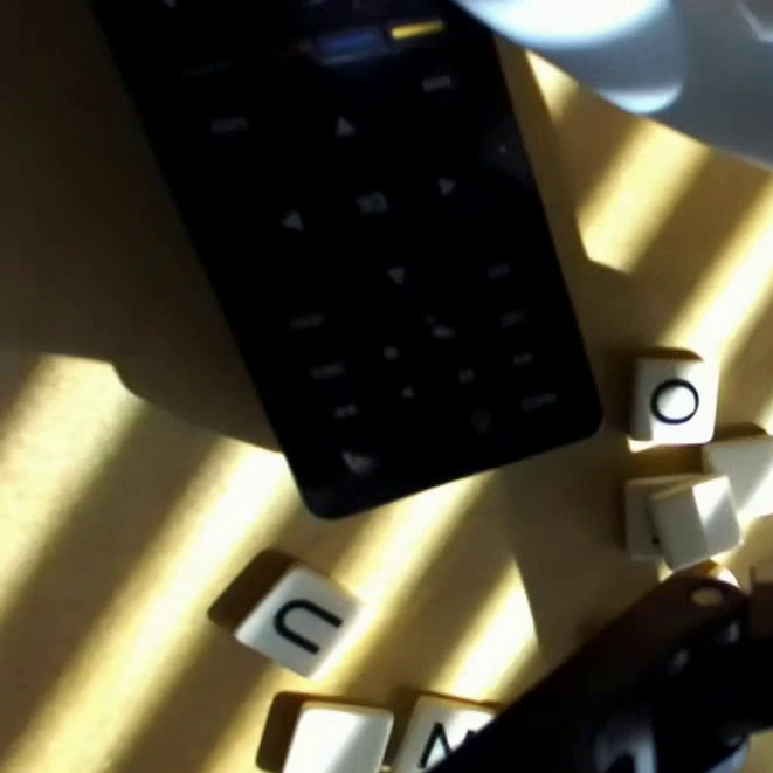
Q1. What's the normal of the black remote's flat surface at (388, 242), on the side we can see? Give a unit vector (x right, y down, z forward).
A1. x=-0.03, y=0.17, z=-0.99

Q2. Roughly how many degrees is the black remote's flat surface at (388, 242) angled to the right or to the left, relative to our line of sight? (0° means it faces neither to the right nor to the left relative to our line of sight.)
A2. 2 degrees to the left

